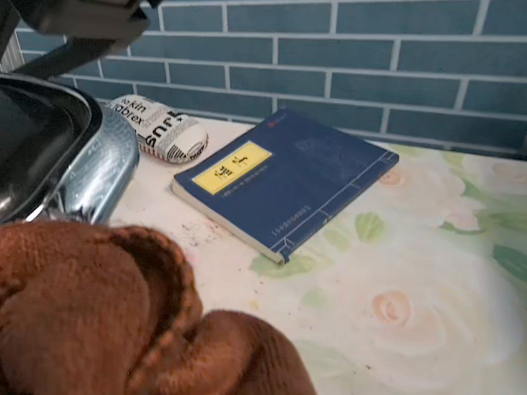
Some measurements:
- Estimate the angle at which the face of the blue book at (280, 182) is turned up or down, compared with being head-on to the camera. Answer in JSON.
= {"direction": "up", "degrees": 49}
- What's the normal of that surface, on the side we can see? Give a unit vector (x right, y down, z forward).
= x=0.06, y=-0.74, z=-0.67
